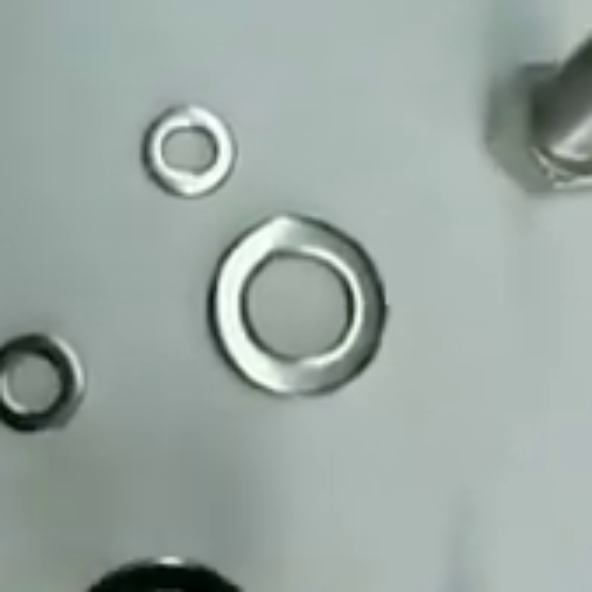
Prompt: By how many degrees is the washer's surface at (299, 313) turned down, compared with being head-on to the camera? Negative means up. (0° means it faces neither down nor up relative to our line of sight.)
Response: -11

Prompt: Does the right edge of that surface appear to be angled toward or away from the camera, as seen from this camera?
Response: Away from the camera.

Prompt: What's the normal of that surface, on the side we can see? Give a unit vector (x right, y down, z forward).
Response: x=0.20, y=-0.20, z=-0.96

